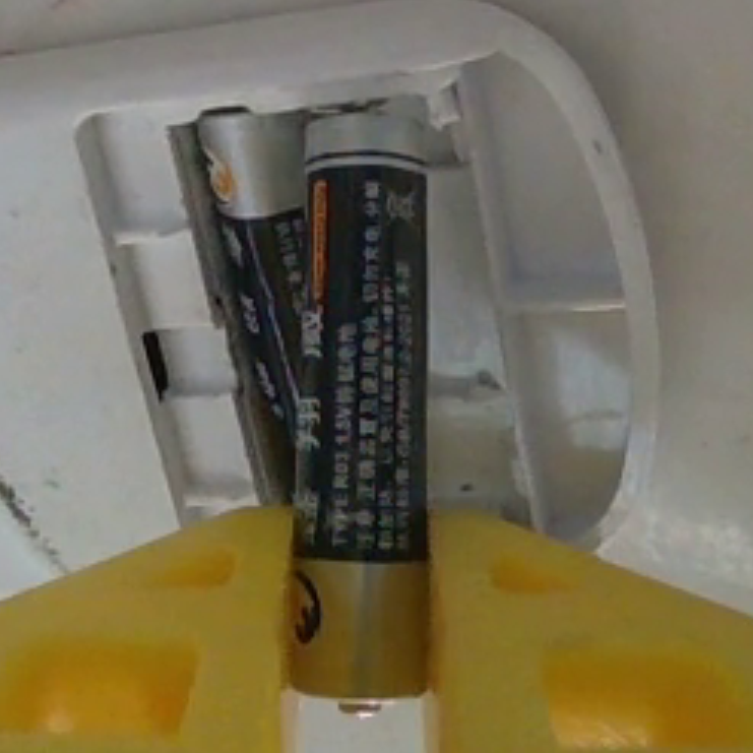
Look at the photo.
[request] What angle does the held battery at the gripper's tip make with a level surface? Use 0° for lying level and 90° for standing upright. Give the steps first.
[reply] Ends: lower column 358, row 705; upper column 373, row 114
Axis, upper to lower (right, down, forward): [-0.03, 1.00, -0.03]
Up: [-0.24, 0.48, -0.84]
Result: 31 degrees
